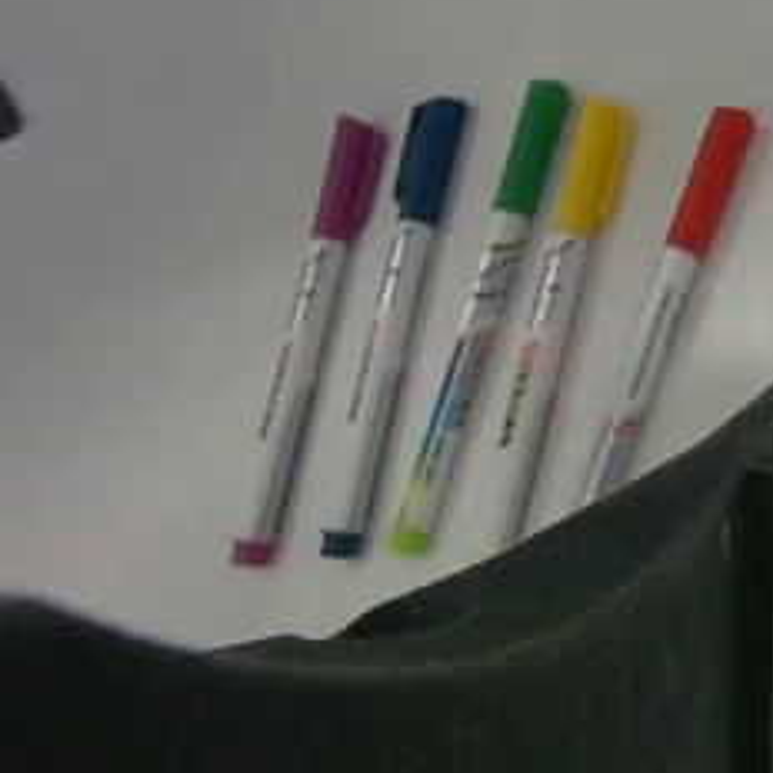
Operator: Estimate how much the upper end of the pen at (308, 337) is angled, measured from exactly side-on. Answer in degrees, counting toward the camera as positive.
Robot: -7
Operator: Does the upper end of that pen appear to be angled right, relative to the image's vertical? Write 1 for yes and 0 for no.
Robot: 1
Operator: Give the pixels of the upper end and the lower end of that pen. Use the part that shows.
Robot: (362, 120) and (252, 565)
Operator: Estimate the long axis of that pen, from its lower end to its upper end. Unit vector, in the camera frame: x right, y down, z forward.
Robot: [0.18, -0.98, 0.10]
